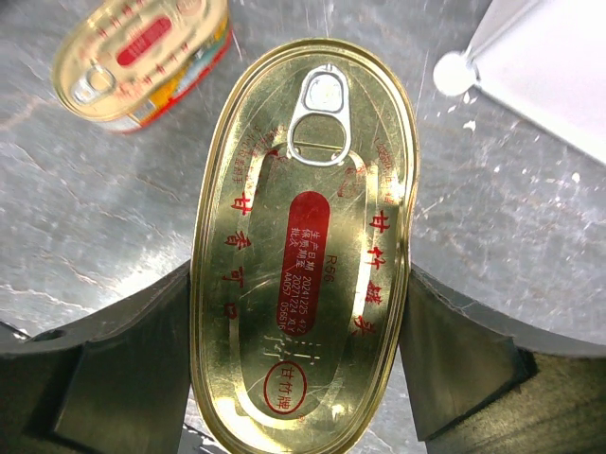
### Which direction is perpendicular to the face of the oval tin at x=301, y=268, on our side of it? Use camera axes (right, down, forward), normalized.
(-0.01, 0.02, -1.00)

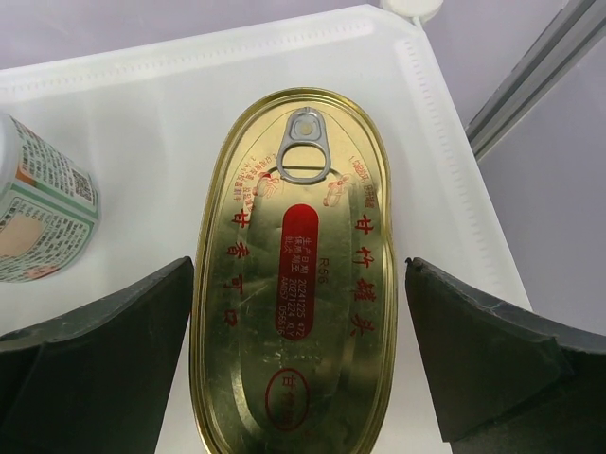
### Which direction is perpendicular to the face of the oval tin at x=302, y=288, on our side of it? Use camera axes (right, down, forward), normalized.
(-0.02, -0.28, -0.96)

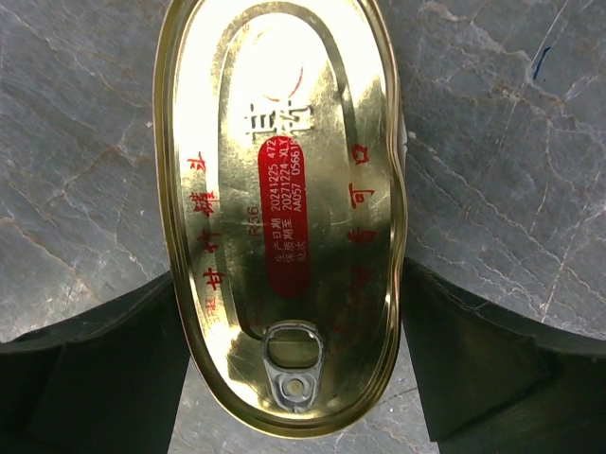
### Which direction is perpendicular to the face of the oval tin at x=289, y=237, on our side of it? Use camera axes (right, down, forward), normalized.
(-0.10, 0.21, -0.97)

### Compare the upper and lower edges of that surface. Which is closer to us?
the upper edge

